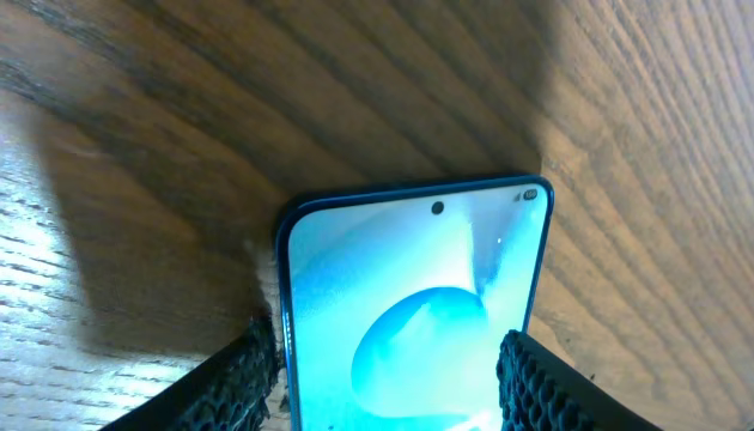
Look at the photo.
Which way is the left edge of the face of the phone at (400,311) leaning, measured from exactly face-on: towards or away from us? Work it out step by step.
Normal (right, down, forward): (0.35, 0.35, -0.87)
Result: towards

